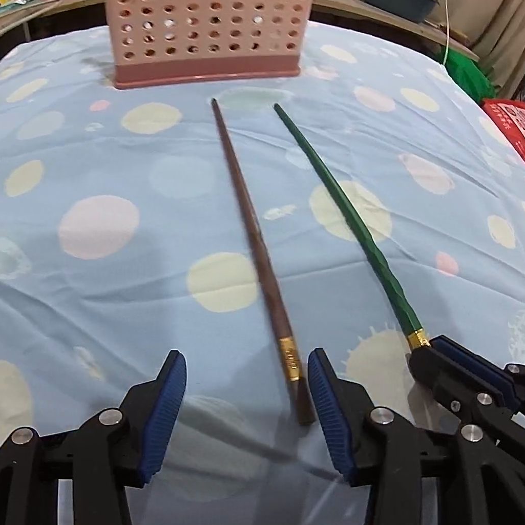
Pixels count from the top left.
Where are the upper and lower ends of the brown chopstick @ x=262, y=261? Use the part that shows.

x=213, y=99 and x=307, y=425

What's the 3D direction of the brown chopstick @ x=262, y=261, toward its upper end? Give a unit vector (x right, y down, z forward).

[-0.25, -0.85, 0.47]

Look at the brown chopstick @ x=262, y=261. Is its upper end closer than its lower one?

No.

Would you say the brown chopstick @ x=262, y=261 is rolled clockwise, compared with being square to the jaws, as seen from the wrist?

No.

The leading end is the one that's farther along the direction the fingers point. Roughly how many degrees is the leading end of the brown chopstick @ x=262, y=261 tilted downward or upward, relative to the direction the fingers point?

Up by 47°.

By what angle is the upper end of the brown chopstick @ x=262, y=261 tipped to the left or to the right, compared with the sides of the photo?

Left by 16°.

